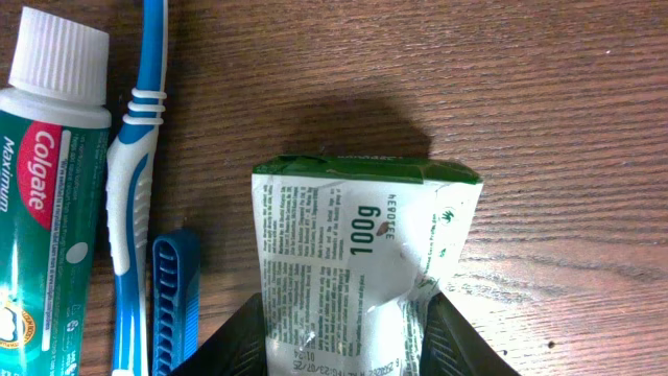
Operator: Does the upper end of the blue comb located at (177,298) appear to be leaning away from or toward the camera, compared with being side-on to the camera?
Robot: Toward the camera
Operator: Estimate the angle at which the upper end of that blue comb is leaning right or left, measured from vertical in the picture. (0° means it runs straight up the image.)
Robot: 2° right
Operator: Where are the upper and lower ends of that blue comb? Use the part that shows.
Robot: (179,230) and (174,374)
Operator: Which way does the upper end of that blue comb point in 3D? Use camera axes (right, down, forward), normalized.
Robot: (0.14, -0.96, -0.23)
